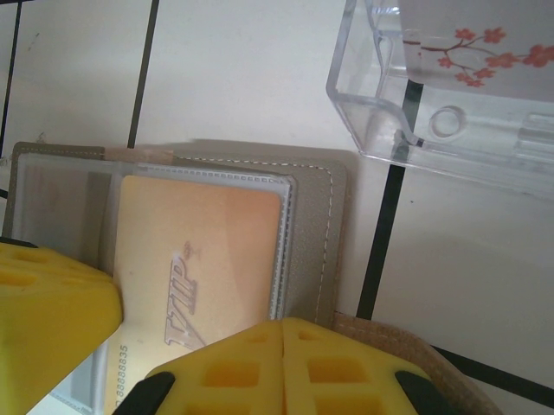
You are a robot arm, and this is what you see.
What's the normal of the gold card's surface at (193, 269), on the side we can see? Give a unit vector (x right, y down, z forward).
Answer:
(-0.41, -0.03, -0.91)
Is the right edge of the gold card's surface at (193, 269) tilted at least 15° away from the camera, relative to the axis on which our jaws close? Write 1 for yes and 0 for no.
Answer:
0
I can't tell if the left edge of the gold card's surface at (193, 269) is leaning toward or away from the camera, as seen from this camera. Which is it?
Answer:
Away from the camera
